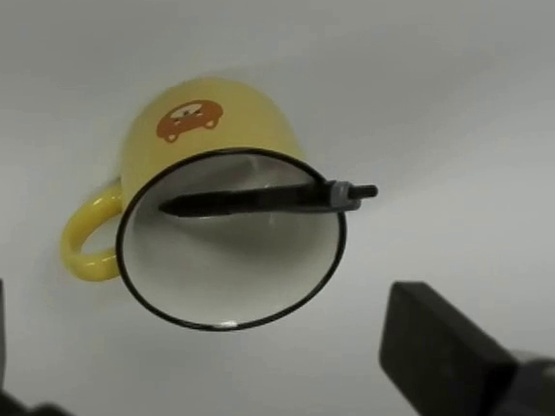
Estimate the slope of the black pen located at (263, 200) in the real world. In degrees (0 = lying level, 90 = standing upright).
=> 45°
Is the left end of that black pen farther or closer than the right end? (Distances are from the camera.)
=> Farther
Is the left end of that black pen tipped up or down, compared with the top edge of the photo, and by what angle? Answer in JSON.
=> {"direction": "down", "degrees": 4}
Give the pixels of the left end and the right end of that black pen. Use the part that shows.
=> (159, 207) and (377, 193)
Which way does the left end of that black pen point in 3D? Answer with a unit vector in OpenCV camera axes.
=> (-0.68, 0.03, 0.73)
